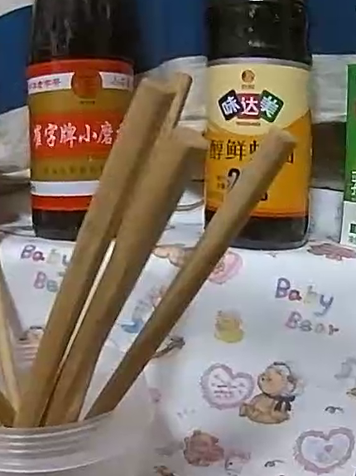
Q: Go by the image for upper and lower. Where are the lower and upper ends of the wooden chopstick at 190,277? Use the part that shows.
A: 93,422 and 285,132
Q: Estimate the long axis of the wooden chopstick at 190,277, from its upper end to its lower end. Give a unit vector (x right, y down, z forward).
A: (-0.46, 0.76, 0.47)
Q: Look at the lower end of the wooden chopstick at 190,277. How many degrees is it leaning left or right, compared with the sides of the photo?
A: 33 degrees left
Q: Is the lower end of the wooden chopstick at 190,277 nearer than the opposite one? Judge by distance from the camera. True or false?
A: False
